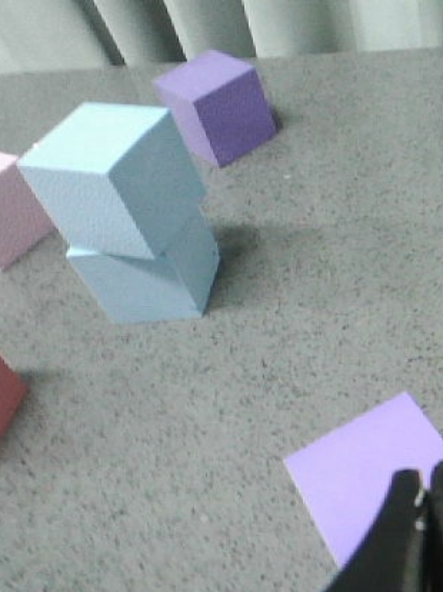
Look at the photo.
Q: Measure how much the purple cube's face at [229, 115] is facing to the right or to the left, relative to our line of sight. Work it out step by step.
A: Normal (right, down, forward): [0.55, 0.41, -0.73]
Result: to the right by 34°
